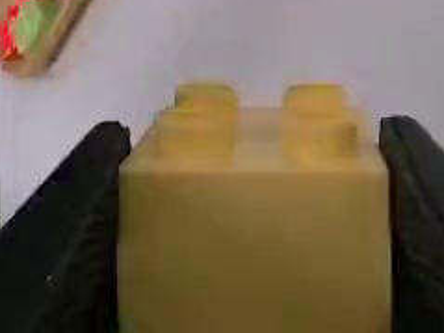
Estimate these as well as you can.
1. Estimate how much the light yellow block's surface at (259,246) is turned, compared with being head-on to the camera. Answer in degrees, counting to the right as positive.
-2
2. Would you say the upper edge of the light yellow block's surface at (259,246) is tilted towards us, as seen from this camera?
Yes.
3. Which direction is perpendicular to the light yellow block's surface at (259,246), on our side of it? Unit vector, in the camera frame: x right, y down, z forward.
x=-0.07, y=0.29, z=-0.95
